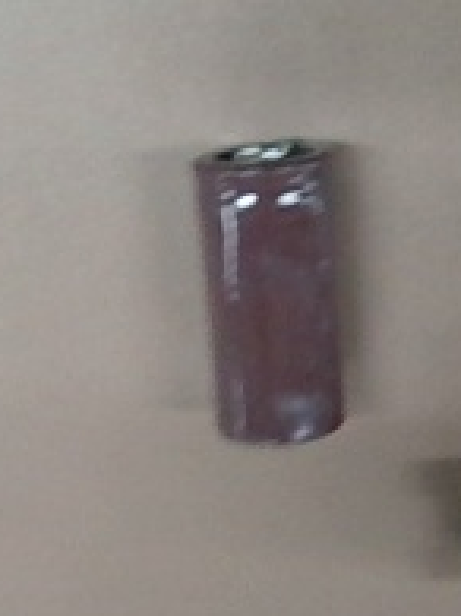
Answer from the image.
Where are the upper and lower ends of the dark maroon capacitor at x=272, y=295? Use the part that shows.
x=264, y=143 and x=279, y=442
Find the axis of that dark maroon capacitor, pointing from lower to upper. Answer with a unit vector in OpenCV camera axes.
x=-0.06, y=-0.97, z=-0.25
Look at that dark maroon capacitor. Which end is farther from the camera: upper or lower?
the lower end
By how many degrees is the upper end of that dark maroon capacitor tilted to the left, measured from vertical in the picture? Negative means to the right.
3
